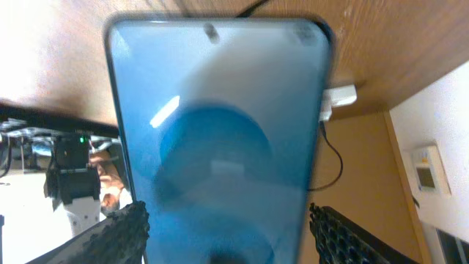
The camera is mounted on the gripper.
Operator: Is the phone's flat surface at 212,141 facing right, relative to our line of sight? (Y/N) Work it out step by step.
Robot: Normal (right, down, forward): (-0.12, 0.35, -0.93)
Result: N
